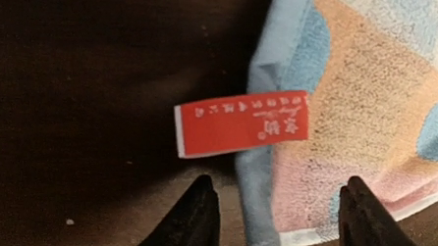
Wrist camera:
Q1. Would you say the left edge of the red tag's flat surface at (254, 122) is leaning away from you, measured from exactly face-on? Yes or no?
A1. No

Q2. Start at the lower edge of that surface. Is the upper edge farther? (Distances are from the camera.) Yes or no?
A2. No

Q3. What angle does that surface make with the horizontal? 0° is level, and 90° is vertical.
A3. 18°

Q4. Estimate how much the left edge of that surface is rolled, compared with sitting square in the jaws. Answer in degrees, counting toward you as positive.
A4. 19

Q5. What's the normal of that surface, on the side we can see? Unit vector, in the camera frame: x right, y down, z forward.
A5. (0.16, 0.19, -0.97)

